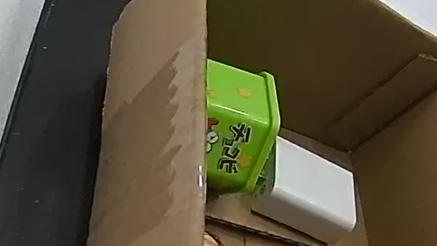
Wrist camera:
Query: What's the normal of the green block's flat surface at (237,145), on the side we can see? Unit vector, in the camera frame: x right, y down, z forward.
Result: [0.22, 0.34, -0.92]
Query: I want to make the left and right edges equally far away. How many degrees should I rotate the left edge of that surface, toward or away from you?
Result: turn it 15 degrees away from me
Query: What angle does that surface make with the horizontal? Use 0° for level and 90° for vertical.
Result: 58 degrees
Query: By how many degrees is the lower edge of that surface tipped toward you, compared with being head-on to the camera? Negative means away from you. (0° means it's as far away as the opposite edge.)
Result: -23
